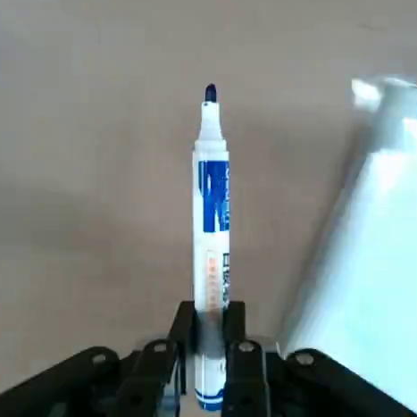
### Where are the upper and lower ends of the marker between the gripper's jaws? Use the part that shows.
(209, 84) and (211, 410)

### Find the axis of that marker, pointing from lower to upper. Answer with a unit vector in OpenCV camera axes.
[-0.01, -0.99, -0.11]

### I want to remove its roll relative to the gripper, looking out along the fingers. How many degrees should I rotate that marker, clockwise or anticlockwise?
0°

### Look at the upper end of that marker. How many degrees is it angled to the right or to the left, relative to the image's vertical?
0°

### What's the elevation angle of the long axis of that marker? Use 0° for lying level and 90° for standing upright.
13°

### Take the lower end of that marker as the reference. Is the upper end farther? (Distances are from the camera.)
No

